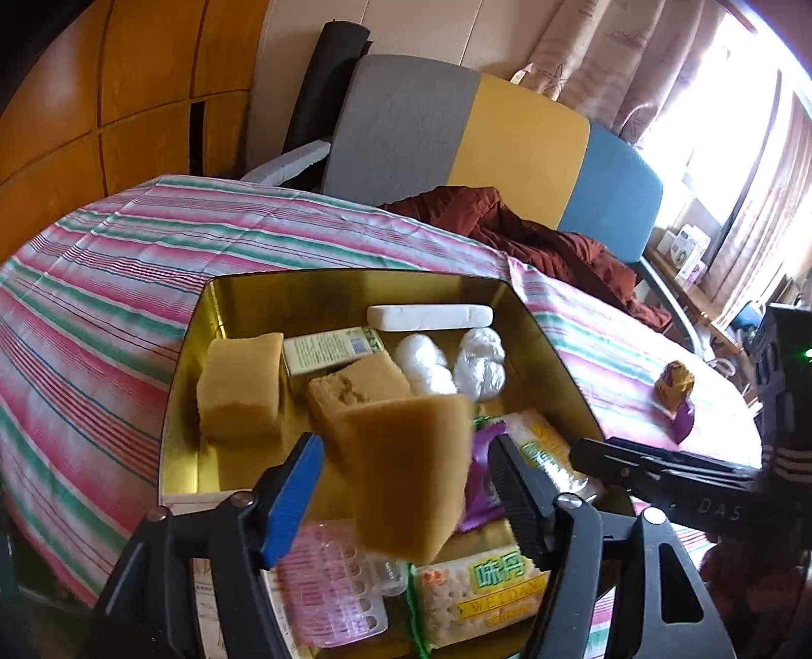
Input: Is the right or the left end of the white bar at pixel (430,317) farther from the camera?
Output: Right.
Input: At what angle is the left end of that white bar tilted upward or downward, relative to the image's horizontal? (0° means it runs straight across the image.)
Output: 2° down.
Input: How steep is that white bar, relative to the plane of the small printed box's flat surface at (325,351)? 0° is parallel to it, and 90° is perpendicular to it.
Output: 2°.
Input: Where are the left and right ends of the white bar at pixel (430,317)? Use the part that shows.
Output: (367,320) and (493,316)
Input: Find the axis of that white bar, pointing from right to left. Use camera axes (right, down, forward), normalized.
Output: (-0.95, 0.04, -0.32)
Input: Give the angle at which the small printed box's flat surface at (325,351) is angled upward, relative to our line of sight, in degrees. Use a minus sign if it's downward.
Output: 40
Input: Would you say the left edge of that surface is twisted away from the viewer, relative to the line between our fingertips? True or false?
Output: False.
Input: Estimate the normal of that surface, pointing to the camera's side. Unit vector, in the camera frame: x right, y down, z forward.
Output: (0.23, -0.69, -0.69)
